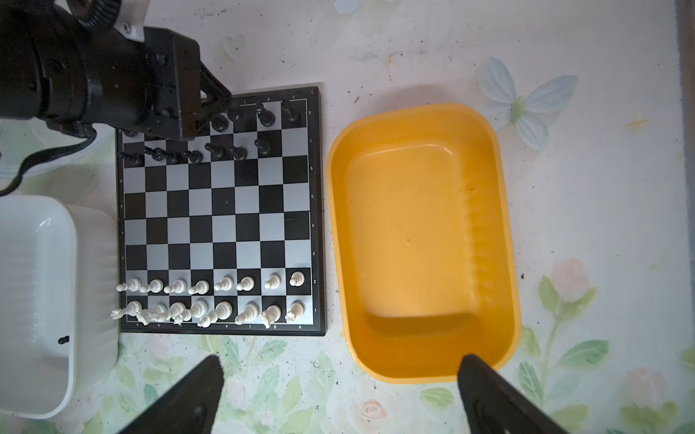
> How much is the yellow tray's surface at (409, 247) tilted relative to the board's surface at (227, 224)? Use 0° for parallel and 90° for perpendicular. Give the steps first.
Normal (right, down, forward): x=-0.08, y=-0.04, z=-1.00
Other normal: x=-0.09, y=-0.05, z=-0.99
Result: 1°
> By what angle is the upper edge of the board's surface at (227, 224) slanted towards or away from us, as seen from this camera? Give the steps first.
Normal (right, down, forward): x=-0.09, y=-0.05, z=-0.99
Result: 2° away from us
